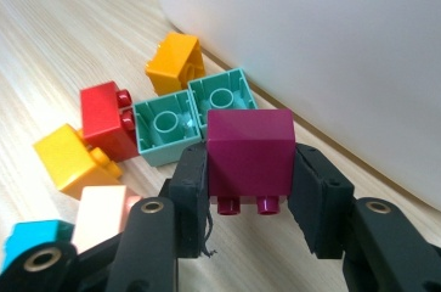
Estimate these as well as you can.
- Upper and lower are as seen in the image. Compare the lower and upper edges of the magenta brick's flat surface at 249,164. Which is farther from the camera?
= Lower
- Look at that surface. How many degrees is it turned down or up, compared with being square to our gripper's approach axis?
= 2° down
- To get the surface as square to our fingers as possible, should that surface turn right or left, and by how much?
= Turn it 3° left
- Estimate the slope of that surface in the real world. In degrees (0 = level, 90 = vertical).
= 48°
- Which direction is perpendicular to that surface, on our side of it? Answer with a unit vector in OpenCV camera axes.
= [0.04, 0.35, -0.94]
